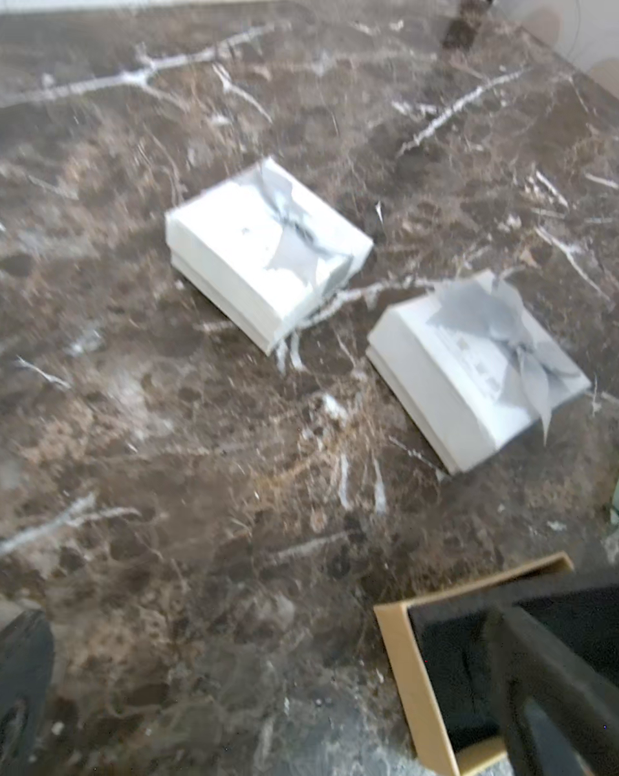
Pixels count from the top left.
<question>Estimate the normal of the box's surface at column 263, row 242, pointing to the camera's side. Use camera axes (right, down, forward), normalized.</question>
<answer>(0.23, -0.43, -0.87)</answer>
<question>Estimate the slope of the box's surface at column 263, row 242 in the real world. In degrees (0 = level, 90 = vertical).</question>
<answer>6°</answer>
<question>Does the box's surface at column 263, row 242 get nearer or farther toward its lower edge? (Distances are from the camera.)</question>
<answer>nearer</answer>
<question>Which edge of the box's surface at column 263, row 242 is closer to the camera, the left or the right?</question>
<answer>left</answer>
